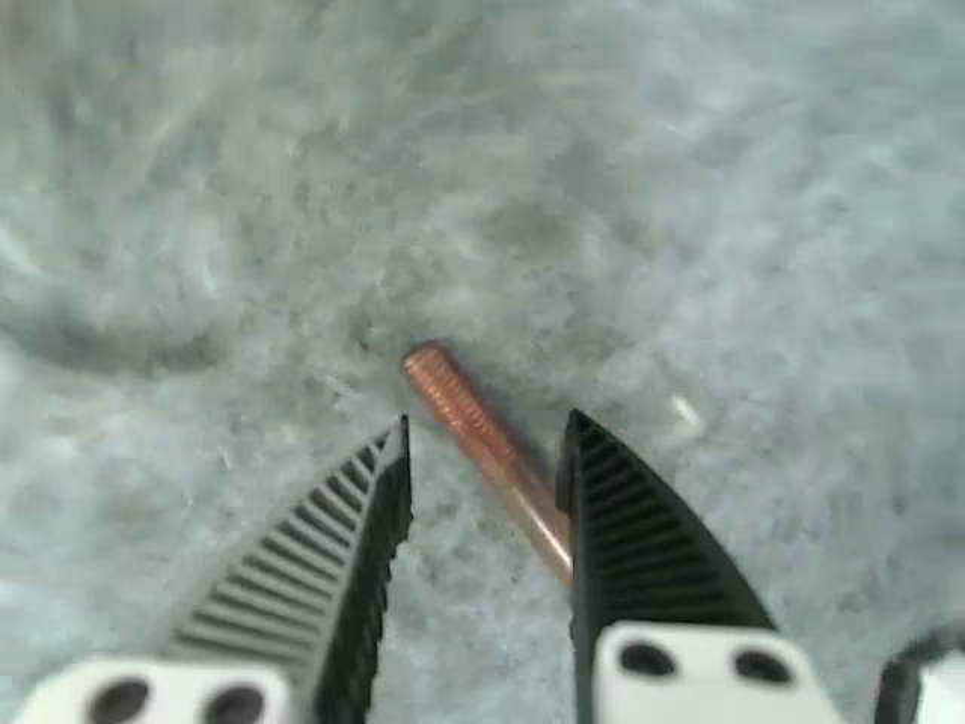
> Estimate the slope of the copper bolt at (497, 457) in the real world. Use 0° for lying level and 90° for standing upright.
2 degrees.
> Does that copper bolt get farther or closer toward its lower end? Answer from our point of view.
Farther.
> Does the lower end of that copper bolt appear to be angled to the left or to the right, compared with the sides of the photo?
Right.
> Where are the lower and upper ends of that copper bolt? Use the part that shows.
(581, 573) and (418, 347)
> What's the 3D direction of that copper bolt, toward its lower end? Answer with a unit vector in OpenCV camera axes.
[0.57, 0.81, 0.12]
